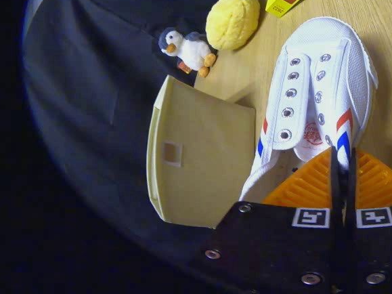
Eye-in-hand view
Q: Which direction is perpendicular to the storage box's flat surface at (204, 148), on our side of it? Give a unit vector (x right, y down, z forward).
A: [0.31, -0.09, -0.95]
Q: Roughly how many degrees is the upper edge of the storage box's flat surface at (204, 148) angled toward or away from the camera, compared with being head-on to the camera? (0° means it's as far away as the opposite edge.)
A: Away by 6 degrees
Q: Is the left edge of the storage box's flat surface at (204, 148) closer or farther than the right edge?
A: Closer
